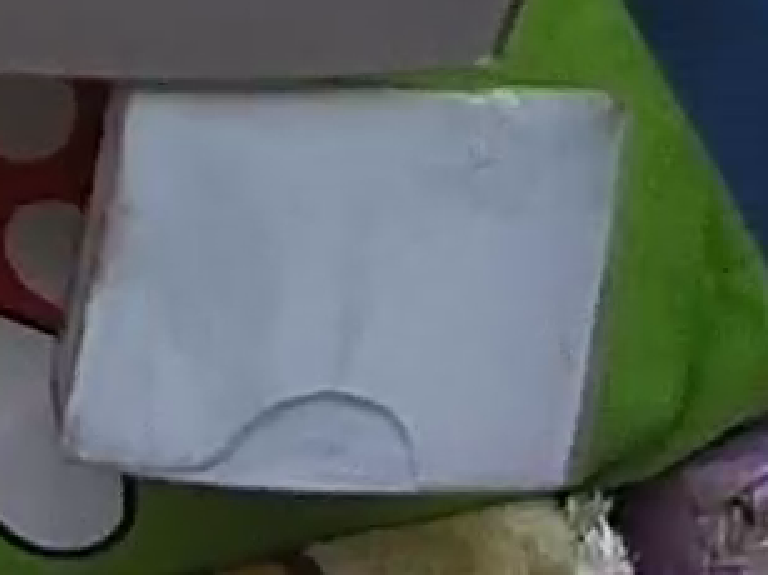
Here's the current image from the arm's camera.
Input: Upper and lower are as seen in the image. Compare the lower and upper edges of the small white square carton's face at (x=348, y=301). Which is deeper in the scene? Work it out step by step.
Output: Normal (right, down, forward): (0.23, 0.15, -0.96)
Result: the lower edge
